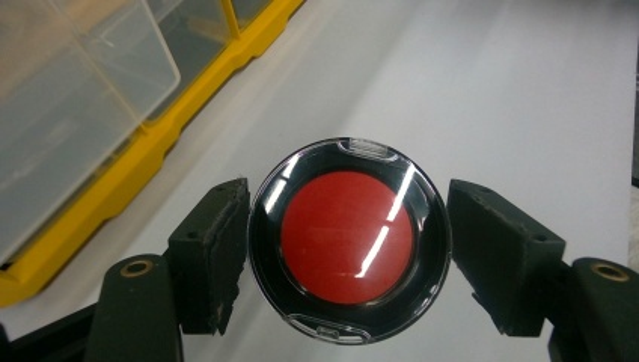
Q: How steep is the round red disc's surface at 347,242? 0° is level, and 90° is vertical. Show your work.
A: Normal (right, down, forward): (0.00, -0.26, -0.96)
Up: (-0.04, -0.49, -0.87)
Result: 14 deg
